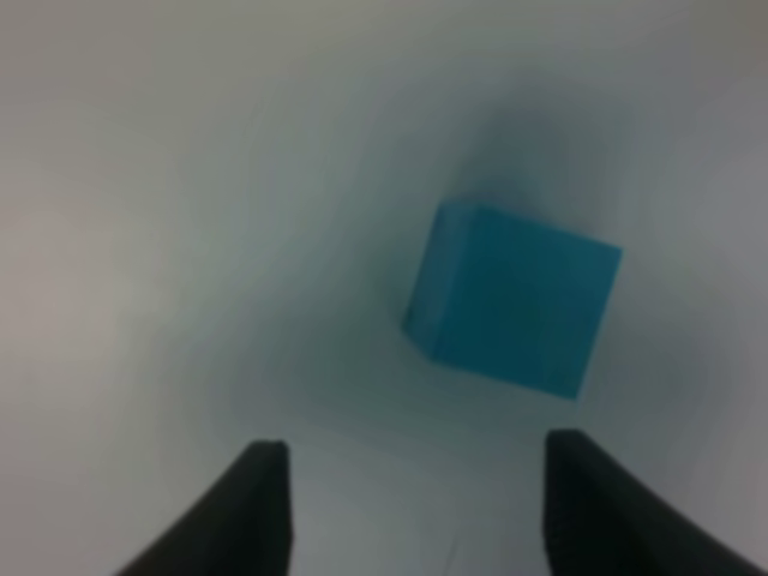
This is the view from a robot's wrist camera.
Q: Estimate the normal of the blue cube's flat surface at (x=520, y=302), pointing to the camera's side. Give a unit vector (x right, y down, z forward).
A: (0.16, 0.09, -0.98)
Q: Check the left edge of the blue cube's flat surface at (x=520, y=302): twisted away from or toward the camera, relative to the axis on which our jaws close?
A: Toward the camera.
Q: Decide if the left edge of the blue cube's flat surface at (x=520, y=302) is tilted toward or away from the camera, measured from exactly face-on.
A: Toward the camera.
